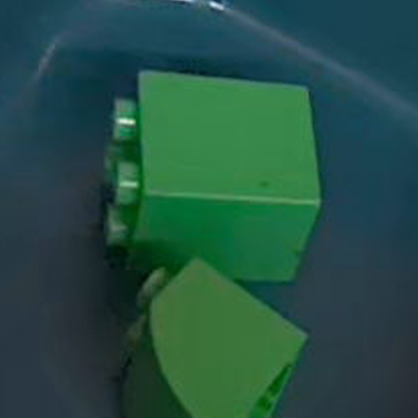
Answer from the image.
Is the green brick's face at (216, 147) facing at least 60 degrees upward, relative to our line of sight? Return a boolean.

false

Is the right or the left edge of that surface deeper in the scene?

right

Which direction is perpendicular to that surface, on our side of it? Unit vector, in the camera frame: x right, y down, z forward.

[0.17, -0.54, -0.82]

